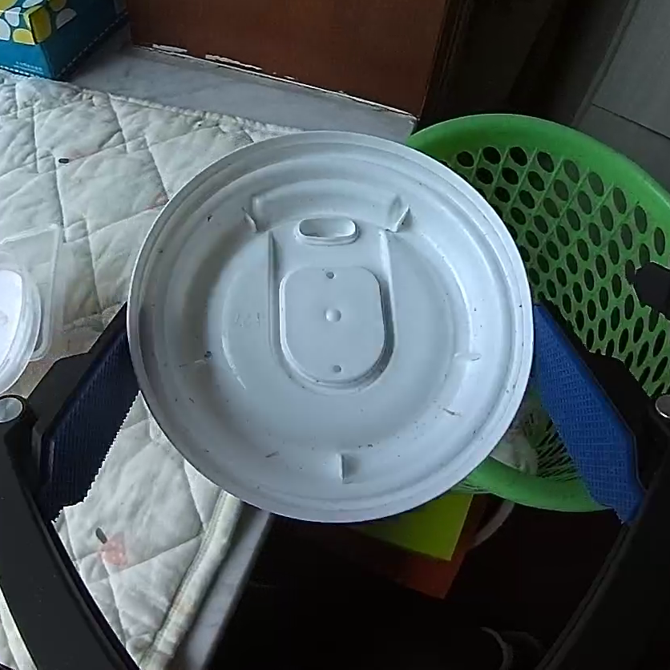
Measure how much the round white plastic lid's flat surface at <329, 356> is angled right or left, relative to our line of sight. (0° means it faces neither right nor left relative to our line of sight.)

Left by 1°.

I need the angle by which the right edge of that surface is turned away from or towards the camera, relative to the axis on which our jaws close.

Towards by 1°.

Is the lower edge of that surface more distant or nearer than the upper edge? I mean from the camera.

Nearer.

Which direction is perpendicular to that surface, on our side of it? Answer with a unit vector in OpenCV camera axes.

(0.00, -0.23, -0.97)

